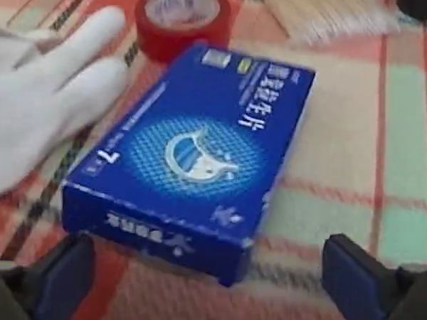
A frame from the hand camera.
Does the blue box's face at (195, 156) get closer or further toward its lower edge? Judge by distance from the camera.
Closer
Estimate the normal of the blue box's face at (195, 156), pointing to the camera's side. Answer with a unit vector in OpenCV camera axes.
(0.03, -0.72, -0.69)
